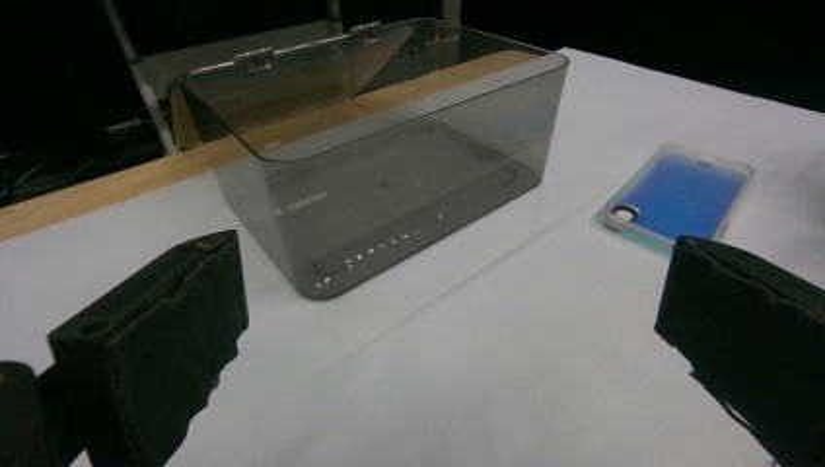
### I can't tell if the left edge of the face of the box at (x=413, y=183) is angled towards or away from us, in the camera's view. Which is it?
towards us

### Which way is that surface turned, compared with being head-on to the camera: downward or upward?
downward

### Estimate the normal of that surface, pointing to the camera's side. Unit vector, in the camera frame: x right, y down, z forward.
(0.61, 0.51, -0.61)

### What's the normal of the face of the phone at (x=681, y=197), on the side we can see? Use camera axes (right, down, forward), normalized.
(-0.02, -0.76, -0.65)

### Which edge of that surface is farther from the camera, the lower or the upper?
the upper edge

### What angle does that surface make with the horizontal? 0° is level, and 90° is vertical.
0 deg

